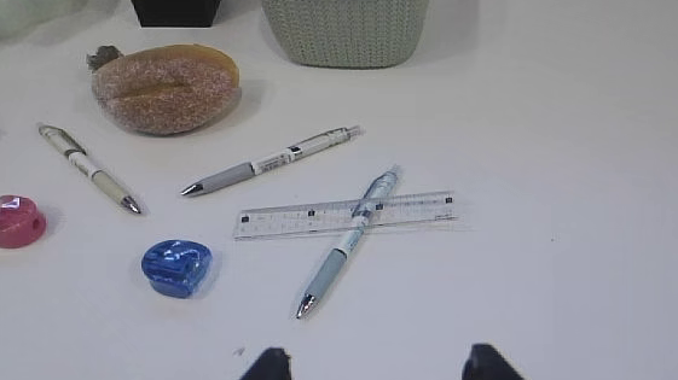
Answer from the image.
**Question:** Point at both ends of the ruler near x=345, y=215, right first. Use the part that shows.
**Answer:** x=456, y=203 and x=232, y=227

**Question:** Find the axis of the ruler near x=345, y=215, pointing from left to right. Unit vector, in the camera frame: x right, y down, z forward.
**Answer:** (0.99, -0.11, -0.04)

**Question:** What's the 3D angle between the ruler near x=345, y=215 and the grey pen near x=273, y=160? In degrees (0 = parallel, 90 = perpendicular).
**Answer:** 24°

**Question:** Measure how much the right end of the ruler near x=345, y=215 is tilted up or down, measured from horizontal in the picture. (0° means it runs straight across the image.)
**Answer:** up by 6°

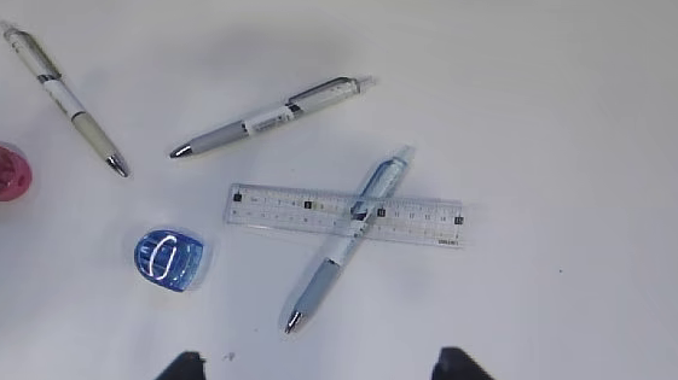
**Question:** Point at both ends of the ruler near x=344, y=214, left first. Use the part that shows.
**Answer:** x=226, y=200 and x=465, y=229

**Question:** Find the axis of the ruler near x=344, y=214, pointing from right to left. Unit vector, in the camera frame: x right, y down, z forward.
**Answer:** (-0.99, -0.11, 0.12)

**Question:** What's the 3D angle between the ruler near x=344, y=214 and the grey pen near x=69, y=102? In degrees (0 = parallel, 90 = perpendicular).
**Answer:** 43°

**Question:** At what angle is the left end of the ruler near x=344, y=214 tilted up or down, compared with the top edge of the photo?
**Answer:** up by 7°

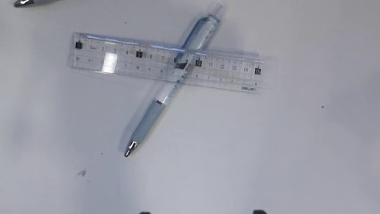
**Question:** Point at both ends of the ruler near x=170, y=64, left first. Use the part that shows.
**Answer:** x=70, y=50 and x=264, y=77

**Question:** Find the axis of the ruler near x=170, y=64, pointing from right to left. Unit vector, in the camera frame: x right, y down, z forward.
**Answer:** (-0.99, -0.13, -0.01)

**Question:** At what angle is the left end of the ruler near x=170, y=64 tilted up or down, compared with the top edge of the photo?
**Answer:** up by 8°

